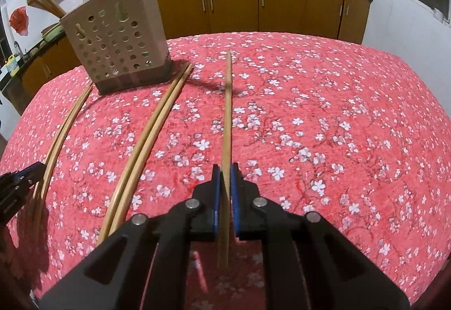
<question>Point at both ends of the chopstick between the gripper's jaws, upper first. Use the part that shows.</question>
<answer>[229, 51] and [223, 268]</answer>
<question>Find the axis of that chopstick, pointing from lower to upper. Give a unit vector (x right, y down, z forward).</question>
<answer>(0.03, -0.85, 0.52)</answer>
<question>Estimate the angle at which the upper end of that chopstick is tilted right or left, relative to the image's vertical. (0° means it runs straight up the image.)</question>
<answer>right by 2°</answer>
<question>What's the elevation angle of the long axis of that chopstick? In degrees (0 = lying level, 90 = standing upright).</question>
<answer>1°</answer>
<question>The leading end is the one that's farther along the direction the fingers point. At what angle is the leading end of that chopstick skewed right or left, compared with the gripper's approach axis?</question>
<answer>right by 2°</answer>
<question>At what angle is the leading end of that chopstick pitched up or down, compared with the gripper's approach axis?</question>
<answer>up by 34°</answer>
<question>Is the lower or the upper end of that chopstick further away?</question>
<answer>the upper end</answer>
